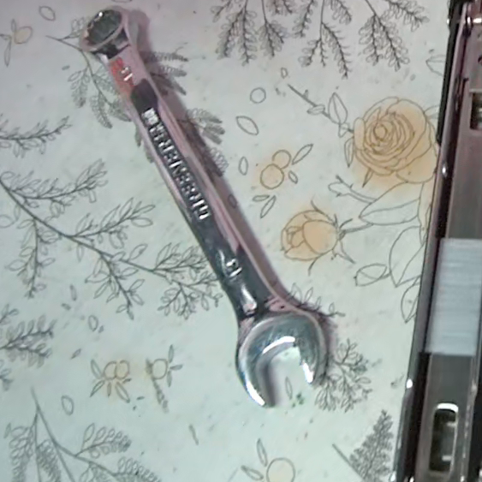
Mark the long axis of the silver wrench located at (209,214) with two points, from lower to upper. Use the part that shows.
(307,386) and (95,12)
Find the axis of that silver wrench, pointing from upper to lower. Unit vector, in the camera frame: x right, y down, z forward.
x=0.41, y=0.72, z=-0.57
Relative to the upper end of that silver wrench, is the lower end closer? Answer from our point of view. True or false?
true
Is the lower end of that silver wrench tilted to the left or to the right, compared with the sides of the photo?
to the right
